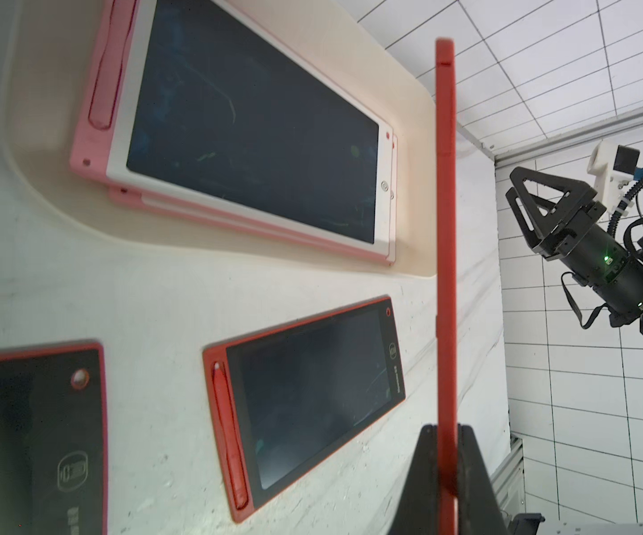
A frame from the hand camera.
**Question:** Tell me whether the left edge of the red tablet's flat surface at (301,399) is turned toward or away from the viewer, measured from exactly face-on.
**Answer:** toward the viewer

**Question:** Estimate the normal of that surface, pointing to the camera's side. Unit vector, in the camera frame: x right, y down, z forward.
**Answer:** [0.57, -0.09, -0.82]

